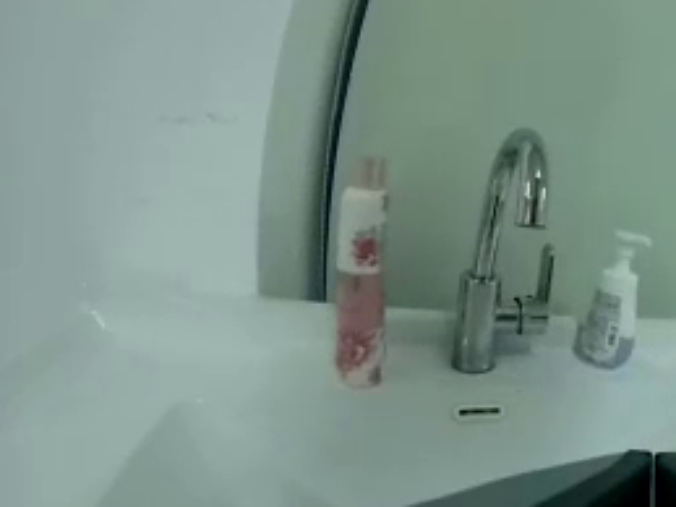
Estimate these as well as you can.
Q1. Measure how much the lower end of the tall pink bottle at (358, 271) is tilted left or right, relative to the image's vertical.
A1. Left by 1 deg

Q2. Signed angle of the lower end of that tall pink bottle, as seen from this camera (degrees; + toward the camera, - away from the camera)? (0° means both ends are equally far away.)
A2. -11

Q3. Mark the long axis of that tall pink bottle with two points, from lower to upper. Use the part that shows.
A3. (360, 385) and (366, 159)

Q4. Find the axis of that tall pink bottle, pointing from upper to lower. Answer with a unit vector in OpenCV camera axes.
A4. [-0.03, 0.99, 0.13]

